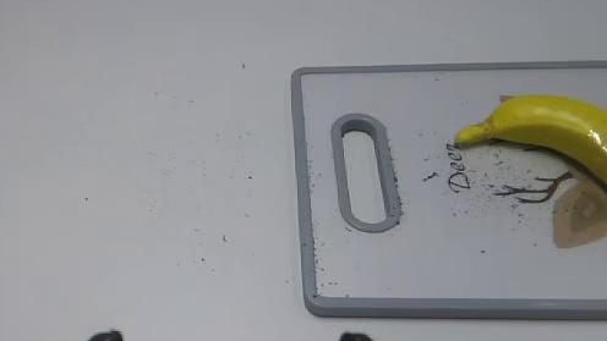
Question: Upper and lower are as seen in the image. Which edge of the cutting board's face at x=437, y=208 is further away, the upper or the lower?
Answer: The upper edge.

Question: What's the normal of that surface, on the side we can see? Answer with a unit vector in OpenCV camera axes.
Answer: (0.05, -0.67, -0.74)

